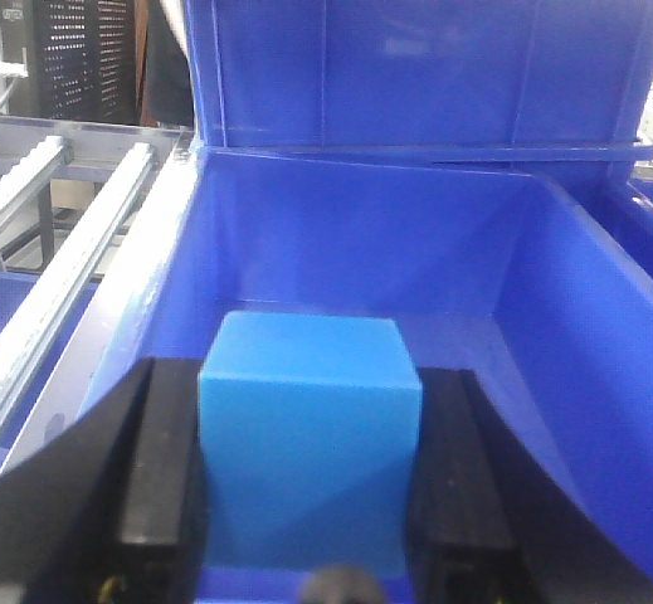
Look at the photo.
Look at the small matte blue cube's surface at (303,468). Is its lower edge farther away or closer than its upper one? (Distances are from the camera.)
Farther away
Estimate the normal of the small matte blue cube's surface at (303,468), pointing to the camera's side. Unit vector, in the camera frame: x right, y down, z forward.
(0.03, 0.39, -0.92)
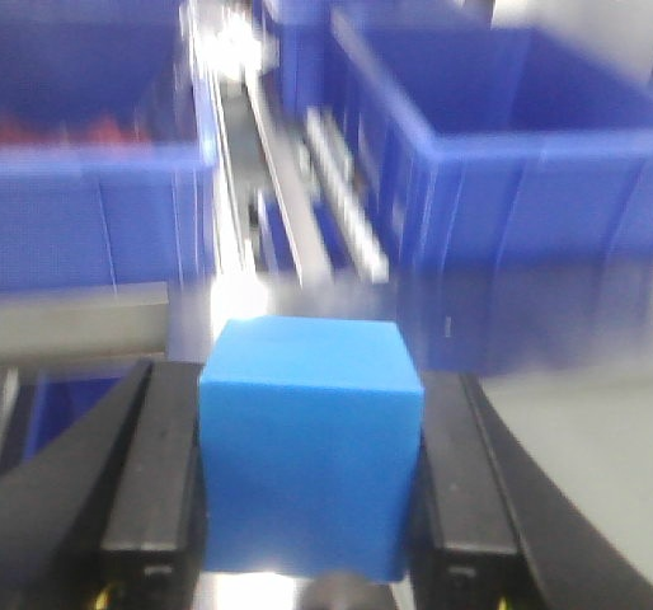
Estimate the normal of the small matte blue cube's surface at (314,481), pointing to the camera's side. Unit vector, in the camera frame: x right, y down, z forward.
(0.02, 0.48, -0.87)
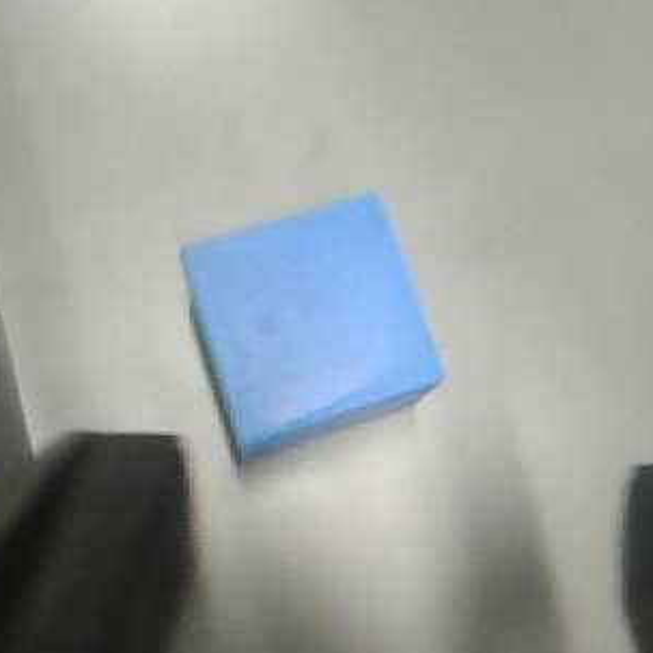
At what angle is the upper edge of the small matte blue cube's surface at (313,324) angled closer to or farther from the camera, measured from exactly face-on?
Farther from the camera by 16°
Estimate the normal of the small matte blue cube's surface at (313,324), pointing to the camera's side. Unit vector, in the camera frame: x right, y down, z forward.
(0.07, -0.28, -0.96)
